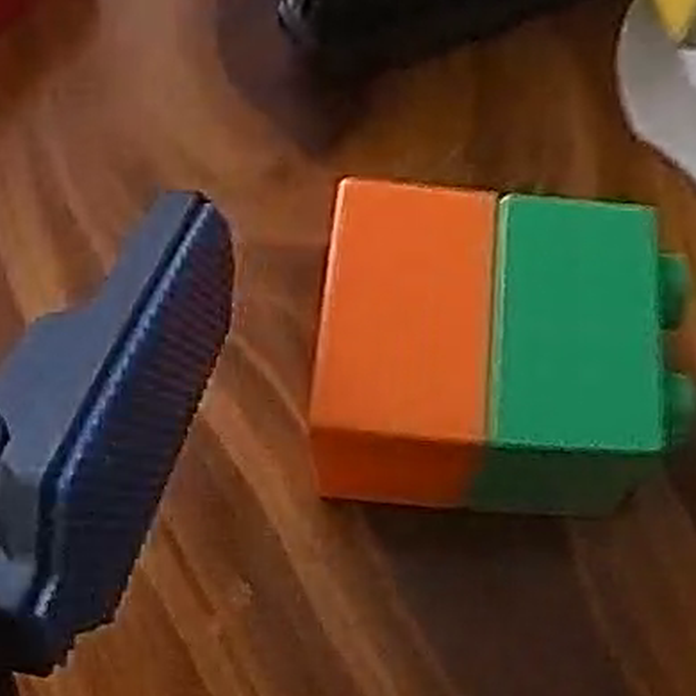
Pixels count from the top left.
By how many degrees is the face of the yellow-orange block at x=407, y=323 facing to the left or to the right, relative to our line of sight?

Right by 4 deg.

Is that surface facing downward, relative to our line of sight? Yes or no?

No.

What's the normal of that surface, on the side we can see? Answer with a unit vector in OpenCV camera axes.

[0.02, -0.36, -0.93]

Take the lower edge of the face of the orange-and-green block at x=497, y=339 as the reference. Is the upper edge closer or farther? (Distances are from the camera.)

Farther.

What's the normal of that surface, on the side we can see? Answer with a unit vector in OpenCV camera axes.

[0.02, -0.37, -0.93]

